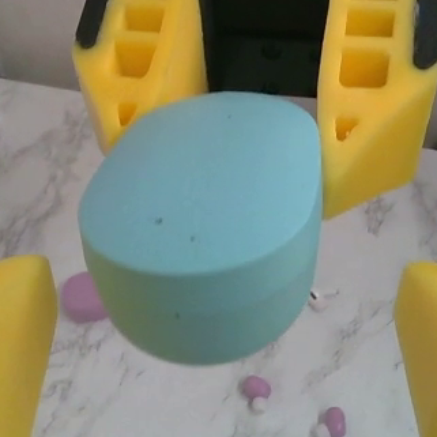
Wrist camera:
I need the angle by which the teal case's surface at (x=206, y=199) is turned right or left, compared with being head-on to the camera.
left by 7°
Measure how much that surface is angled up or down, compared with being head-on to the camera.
up by 46°
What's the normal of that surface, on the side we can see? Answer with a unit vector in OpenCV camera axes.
[-0.07, -0.69, -0.72]
